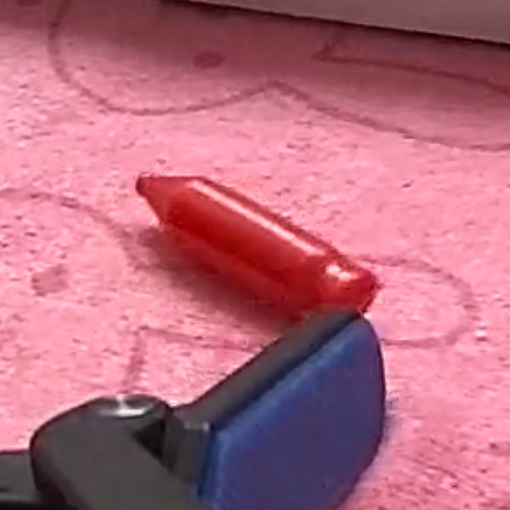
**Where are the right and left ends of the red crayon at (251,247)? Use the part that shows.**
(367,310) and (136,181)

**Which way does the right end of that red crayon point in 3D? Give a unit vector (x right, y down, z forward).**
x=0.74, y=0.40, z=-0.54

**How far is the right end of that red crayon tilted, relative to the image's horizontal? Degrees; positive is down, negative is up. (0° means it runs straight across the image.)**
29

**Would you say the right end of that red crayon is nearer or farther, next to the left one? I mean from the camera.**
Nearer

